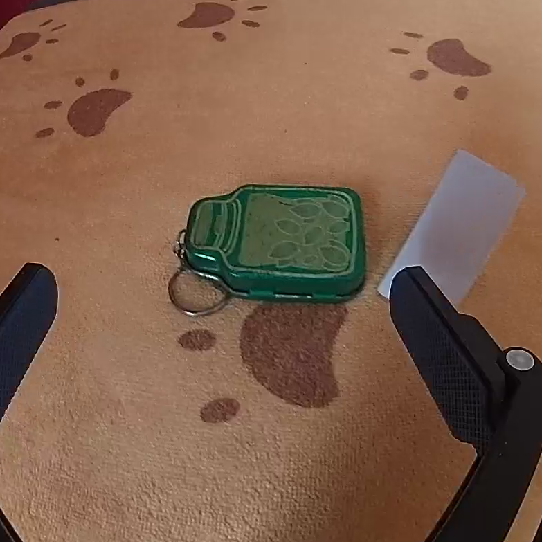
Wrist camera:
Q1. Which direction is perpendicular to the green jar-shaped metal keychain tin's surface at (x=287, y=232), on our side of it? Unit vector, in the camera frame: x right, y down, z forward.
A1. [0.00, -0.46, -0.89]

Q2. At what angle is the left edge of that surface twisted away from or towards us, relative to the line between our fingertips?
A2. 6 degrees away

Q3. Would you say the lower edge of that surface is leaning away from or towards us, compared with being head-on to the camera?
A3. Towards

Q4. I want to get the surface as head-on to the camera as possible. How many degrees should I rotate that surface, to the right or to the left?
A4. Turn it 2 degrees left

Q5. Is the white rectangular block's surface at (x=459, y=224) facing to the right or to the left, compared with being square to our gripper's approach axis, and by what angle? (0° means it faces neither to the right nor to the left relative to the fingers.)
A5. 38 degrees left

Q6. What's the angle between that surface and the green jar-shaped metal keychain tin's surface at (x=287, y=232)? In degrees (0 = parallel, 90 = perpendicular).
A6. 44 degrees

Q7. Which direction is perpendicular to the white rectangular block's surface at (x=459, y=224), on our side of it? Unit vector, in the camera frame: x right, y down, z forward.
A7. [-0.47, 0.13, -0.87]

